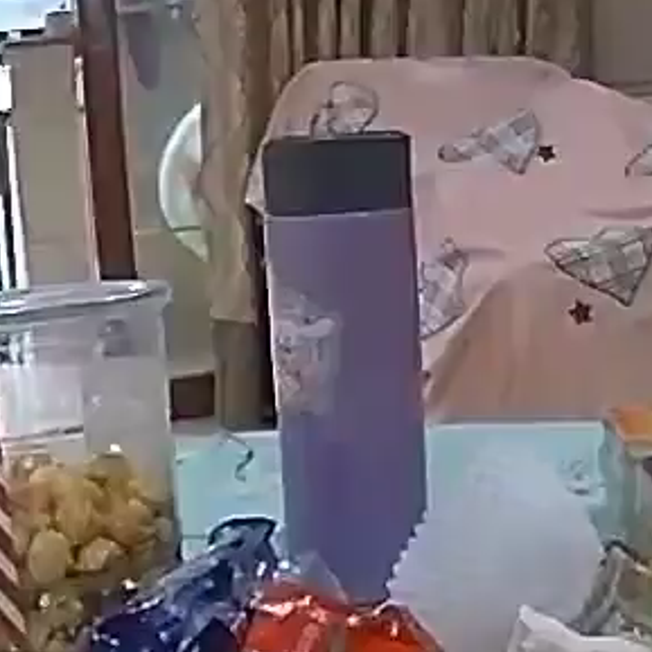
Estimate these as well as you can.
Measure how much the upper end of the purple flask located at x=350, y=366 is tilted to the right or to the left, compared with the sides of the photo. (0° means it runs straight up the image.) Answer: 2 deg left
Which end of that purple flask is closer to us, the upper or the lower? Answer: upper
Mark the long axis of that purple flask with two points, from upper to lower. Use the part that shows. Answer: x=339, y=132 and x=359, y=602
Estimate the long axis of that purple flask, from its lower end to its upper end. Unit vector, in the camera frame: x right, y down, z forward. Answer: (-0.04, -0.99, -0.13)
